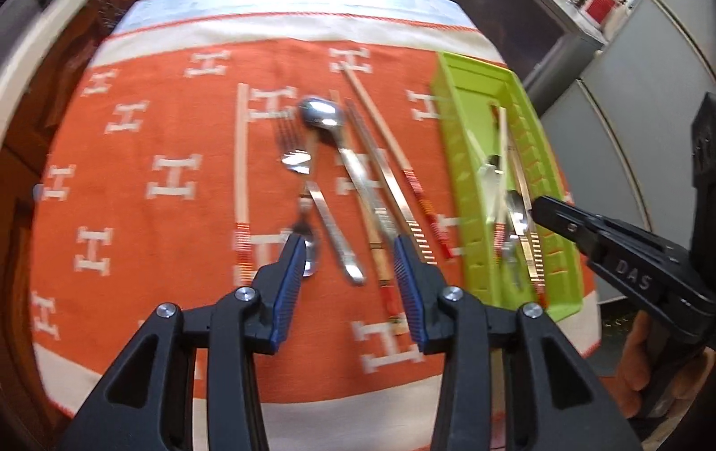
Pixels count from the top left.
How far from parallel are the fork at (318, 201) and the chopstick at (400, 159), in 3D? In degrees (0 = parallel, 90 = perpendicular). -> 3 degrees
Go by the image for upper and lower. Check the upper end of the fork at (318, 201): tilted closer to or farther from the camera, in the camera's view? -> farther from the camera
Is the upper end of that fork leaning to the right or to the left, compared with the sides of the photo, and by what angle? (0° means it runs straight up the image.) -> 26 degrees to the left
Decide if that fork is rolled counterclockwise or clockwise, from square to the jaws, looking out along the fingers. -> counterclockwise
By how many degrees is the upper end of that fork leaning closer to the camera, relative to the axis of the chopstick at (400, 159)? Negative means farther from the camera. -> 0
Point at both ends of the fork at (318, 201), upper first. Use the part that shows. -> (278, 116) and (361, 285)
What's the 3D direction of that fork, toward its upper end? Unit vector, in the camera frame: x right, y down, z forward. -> [-0.47, -0.87, 0.16]
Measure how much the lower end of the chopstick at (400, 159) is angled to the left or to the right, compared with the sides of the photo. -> 29 degrees to the right
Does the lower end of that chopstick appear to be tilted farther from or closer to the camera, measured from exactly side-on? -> closer to the camera
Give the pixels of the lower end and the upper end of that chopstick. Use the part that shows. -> (452, 257) and (344, 63)
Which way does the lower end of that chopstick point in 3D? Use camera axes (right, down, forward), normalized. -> [0.41, 0.90, -0.17]
